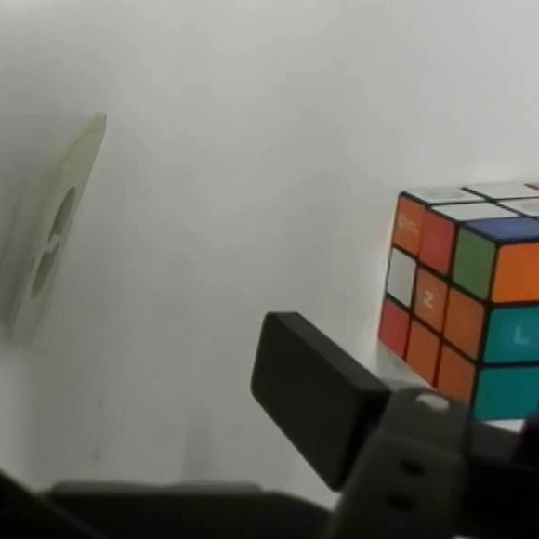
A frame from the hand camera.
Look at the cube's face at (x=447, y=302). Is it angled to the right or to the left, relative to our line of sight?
To the left.
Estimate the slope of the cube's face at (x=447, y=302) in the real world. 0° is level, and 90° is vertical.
89 degrees.
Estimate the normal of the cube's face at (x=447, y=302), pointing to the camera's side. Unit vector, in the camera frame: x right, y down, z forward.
[-0.95, 0.06, -0.29]
